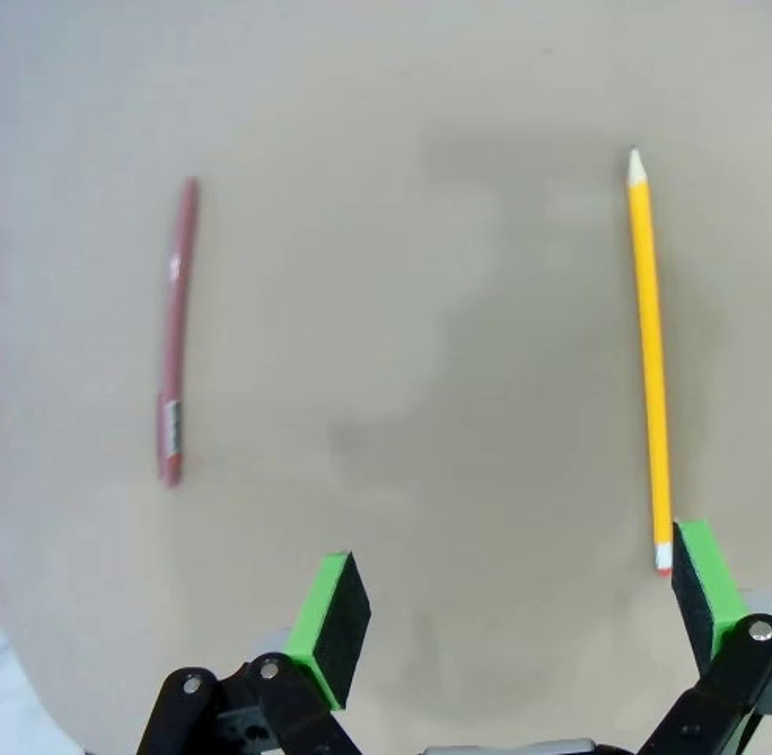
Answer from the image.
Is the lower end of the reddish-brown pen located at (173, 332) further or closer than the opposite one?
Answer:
further
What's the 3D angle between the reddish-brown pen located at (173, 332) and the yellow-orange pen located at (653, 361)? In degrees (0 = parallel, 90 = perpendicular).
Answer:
19 degrees
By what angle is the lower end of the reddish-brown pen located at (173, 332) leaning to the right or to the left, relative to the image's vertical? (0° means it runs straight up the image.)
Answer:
left by 4 degrees
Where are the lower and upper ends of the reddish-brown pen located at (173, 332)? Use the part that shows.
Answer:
(170, 486) and (193, 178)
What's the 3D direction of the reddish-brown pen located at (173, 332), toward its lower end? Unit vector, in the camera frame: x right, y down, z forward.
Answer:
(-0.15, 0.96, 0.25)
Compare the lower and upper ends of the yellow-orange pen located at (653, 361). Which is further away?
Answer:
lower
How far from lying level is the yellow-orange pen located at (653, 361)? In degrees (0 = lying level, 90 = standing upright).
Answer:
0 degrees
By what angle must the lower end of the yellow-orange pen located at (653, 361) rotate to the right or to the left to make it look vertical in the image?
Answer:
turn it left by 4 degrees
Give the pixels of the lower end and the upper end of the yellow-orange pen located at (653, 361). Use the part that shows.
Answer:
(662, 575) and (631, 148)
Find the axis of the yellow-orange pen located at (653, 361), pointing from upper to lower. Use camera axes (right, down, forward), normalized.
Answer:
(0.17, 0.97, 0.19)
